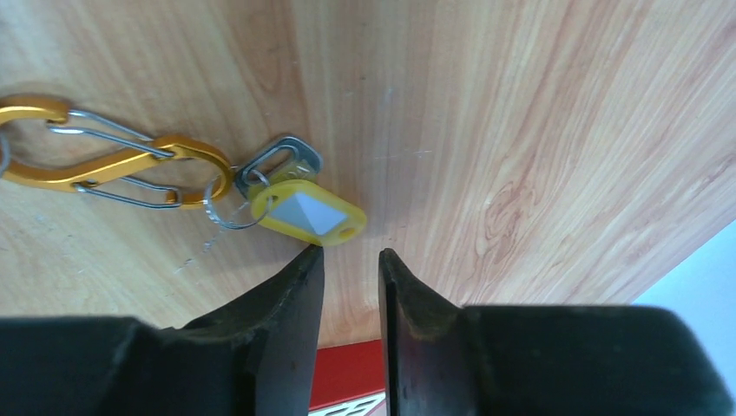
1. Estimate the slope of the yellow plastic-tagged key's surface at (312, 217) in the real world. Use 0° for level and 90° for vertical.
3°.
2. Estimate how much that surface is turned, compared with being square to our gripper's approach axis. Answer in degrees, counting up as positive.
-1
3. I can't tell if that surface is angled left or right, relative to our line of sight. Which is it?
Right.
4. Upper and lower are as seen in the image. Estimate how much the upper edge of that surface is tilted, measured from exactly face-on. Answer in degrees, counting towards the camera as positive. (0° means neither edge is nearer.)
51
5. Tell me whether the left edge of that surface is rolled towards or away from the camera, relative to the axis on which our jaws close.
Towards the camera.
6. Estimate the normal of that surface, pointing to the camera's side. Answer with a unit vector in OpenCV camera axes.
x=0.31, y=0.75, z=-0.59
